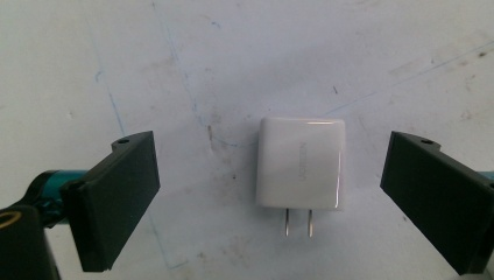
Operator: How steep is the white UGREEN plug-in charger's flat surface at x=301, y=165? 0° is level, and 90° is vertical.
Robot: 2°
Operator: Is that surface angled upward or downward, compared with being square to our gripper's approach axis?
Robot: up
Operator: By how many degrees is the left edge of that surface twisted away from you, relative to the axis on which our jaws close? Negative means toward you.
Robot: 5
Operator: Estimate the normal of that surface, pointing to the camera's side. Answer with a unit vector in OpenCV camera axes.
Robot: [-0.08, -0.13, -0.99]
